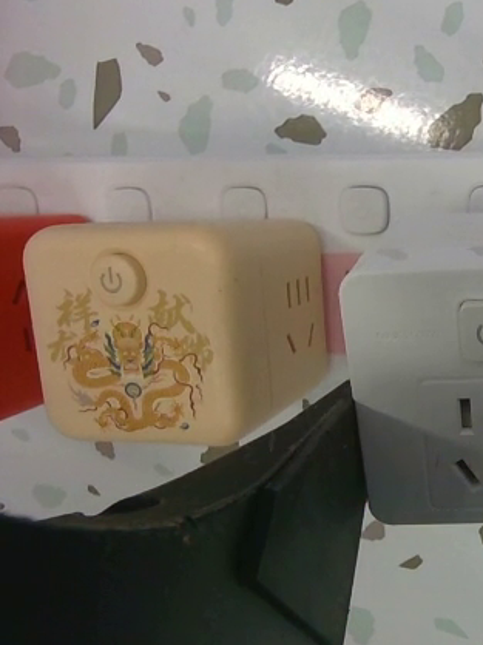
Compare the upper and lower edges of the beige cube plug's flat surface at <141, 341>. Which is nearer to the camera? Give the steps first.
Normal (right, down, forward): [-0.48, 0.18, -0.86]
Result: Upper.

